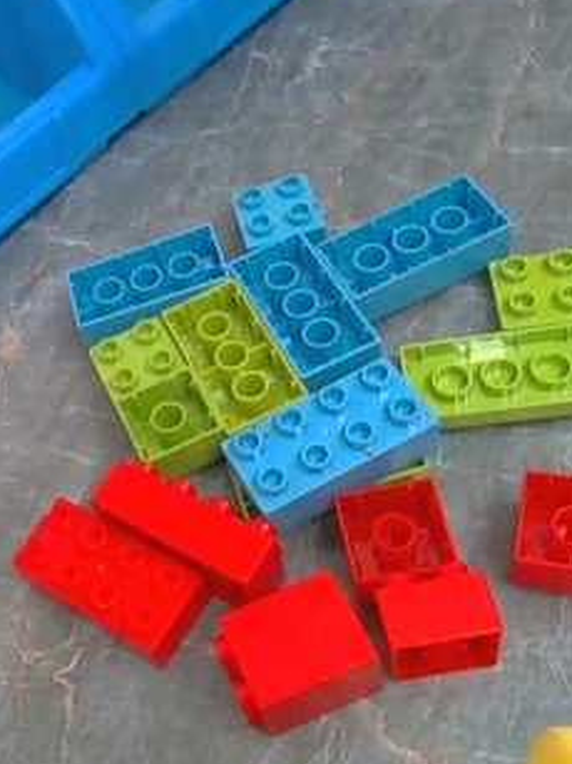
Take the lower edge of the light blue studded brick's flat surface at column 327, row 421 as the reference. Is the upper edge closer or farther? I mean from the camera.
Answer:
Farther
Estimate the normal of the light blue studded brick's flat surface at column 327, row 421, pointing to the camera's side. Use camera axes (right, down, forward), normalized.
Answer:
[-0.12, -0.54, -0.84]
